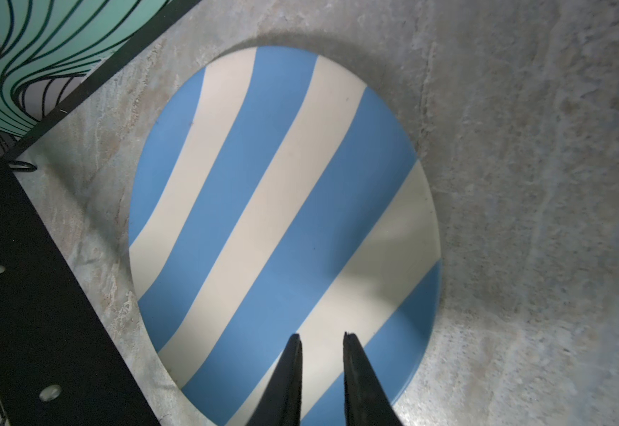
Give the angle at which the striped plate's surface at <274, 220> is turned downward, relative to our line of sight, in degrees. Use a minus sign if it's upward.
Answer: 6
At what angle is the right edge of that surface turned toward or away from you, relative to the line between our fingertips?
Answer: 23° toward me
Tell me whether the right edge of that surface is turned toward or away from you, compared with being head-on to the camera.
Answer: toward me
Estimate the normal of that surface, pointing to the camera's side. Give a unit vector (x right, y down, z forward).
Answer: (-0.42, 0.05, -0.91)
